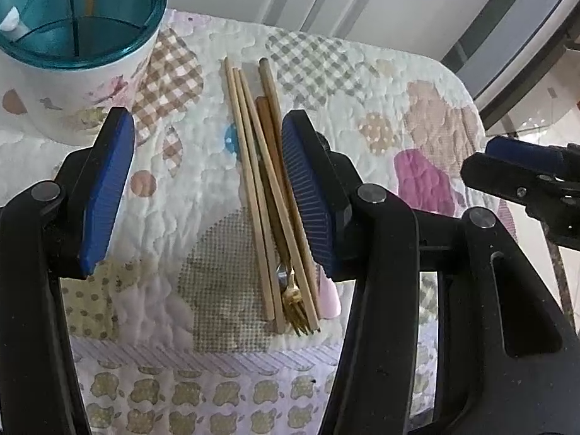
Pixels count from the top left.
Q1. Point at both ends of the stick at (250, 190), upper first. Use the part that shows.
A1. (227, 57) and (272, 320)

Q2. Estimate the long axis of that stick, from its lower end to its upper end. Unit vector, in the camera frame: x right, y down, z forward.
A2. [-0.21, -0.95, 0.24]

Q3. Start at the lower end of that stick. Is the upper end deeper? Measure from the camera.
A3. yep

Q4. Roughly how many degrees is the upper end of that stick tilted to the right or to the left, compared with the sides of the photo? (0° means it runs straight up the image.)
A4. to the left by 10°

